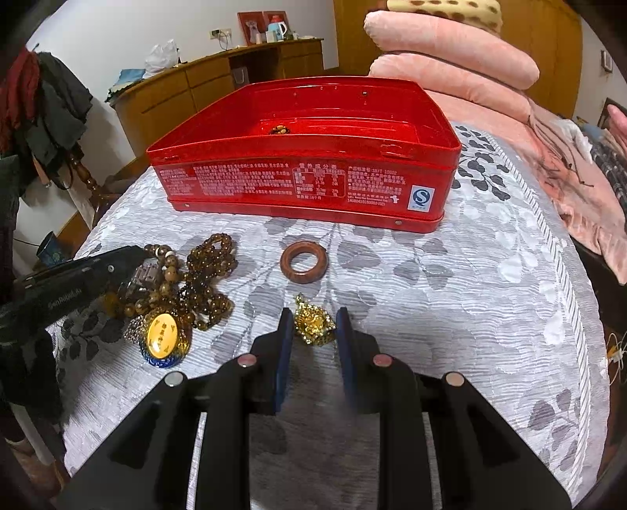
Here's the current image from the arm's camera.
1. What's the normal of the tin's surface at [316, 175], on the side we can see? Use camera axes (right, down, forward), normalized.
[-0.23, 0.76, -0.61]
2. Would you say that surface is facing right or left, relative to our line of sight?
left
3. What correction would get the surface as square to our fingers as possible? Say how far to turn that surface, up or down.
turn it up by 37°
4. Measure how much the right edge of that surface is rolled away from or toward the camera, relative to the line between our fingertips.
toward the camera by 13°
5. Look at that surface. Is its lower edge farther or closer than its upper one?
farther
